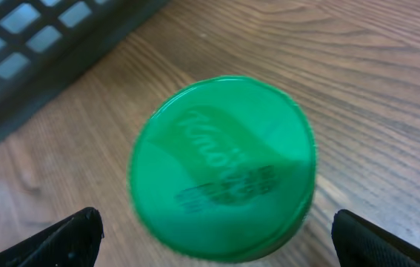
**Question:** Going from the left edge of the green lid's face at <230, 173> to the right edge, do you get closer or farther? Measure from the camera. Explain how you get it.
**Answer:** Normal (right, down, forward): (-0.30, -0.44, -0.84)
Result: Closer.

